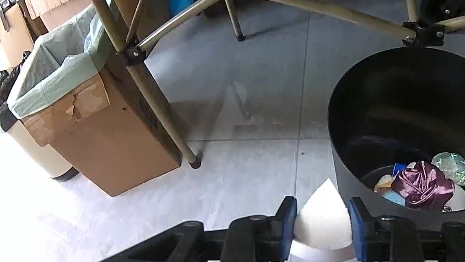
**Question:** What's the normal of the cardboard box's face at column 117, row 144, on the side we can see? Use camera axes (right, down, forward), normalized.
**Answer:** (0.26, 0.72, -0.64)

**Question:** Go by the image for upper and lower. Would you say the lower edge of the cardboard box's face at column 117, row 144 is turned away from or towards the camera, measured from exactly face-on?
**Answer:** Away.

